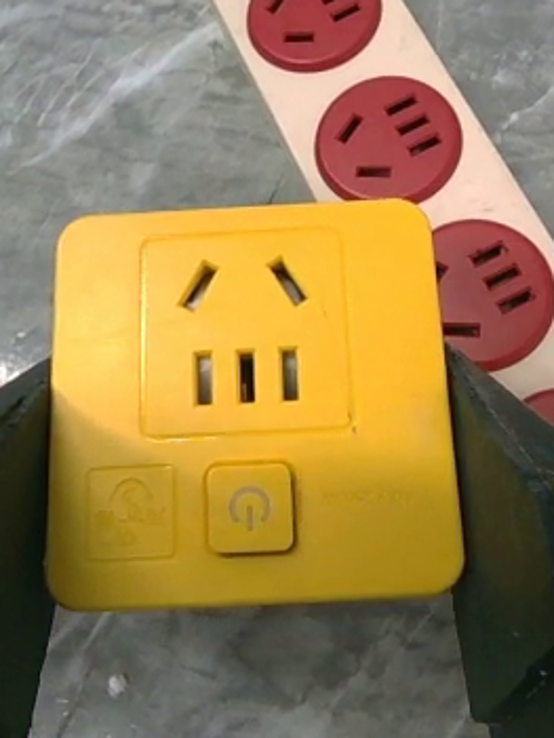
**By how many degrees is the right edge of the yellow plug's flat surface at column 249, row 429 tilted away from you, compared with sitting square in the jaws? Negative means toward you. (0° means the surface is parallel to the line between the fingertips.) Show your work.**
Normal (right, down, forward): x=0.00, y=-0.13, z=-0.99
Line between the fingertips: x=1.00, y=0.00, z=-0.02
Result: 1

